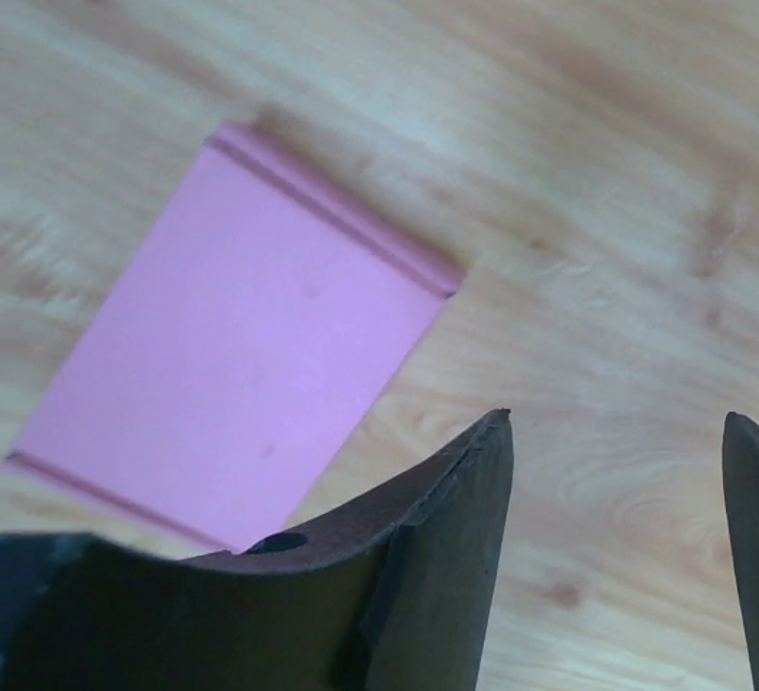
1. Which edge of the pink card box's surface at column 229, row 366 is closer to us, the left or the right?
the right edge
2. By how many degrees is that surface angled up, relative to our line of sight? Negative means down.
-15
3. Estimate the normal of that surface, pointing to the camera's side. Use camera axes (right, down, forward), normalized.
[-0.15, 0.21, -0.97]
